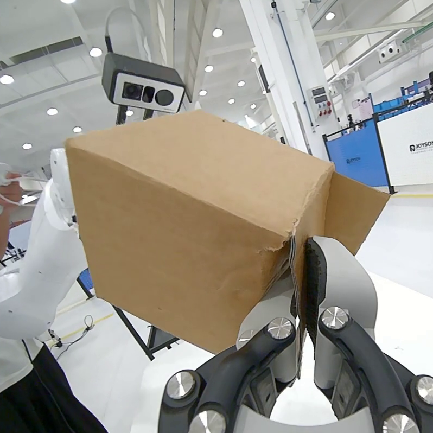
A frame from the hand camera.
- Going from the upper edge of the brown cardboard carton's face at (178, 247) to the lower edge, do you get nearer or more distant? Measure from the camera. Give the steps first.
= Normal (right, down, forward): x=-0.48, y=0.41, z=-0.77
Result: More distant
